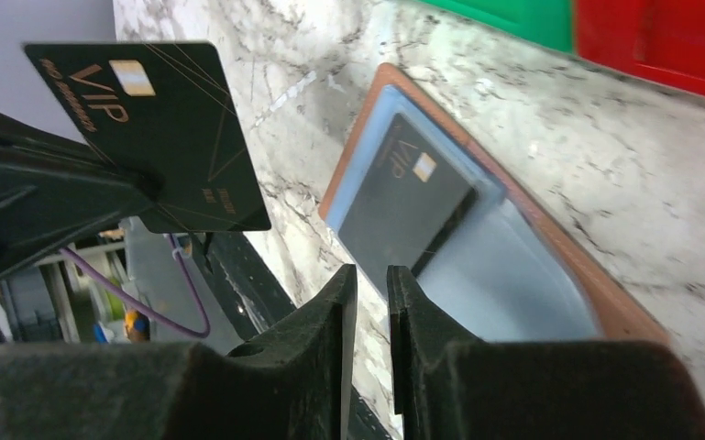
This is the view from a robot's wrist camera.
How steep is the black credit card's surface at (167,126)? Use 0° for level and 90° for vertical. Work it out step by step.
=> Normal (right, down, forward): (-0.01, 0.74, -0.68)
Up: (-0.78, 0.20, -0.59)
Result: 56°
